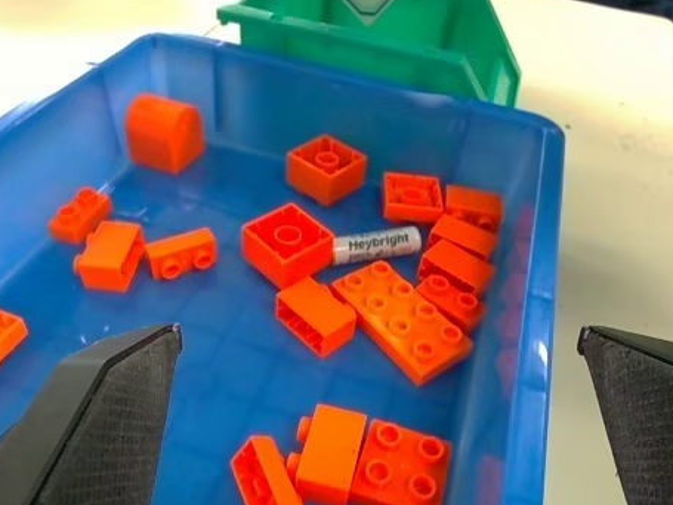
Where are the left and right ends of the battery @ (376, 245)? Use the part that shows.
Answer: (331, 252) and (421, 238)
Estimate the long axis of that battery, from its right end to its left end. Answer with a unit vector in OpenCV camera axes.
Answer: [-0.94, 0.15, -0.30]
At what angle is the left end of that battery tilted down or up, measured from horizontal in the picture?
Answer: 9° down
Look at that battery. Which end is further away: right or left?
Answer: the right end
